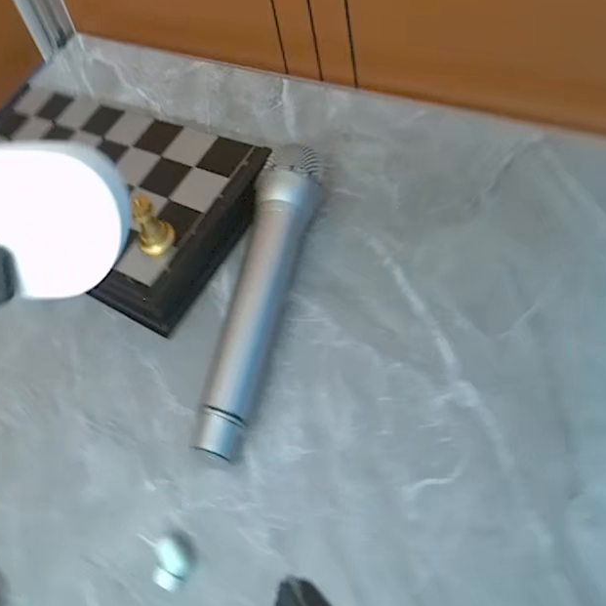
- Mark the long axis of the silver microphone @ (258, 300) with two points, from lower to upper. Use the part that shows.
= (211, 454) and (303, 146)
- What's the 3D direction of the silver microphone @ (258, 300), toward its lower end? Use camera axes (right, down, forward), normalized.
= x=-0.23, y=0.84, z=-0.49
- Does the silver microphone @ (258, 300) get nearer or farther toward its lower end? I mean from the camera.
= nearer
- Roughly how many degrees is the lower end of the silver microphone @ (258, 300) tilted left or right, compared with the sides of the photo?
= 17° left
